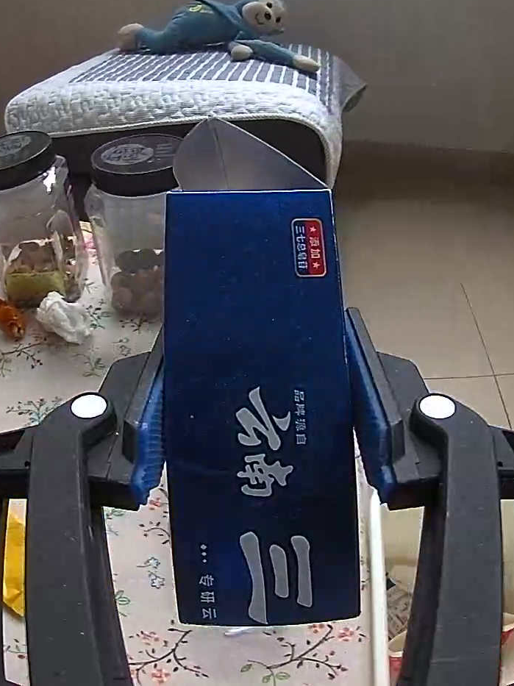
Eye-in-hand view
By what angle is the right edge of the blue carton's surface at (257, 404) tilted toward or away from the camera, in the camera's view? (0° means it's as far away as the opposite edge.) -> 2 degrees away
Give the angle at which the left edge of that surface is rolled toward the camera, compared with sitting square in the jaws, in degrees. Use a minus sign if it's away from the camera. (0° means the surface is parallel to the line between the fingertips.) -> 3
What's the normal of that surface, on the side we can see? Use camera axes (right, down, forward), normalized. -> (0.04, -0.08, -1.00)
